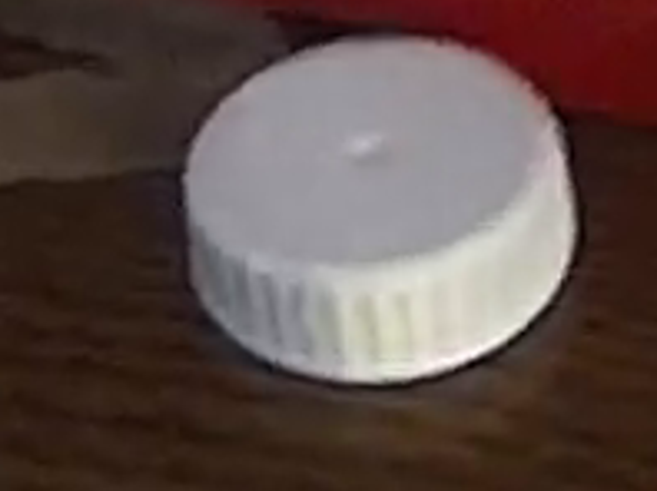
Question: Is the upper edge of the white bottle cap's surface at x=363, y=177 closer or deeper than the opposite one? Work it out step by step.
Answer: Normal (right, down, forward): [-0.15, -0.67, -0.73]
Result: deeper

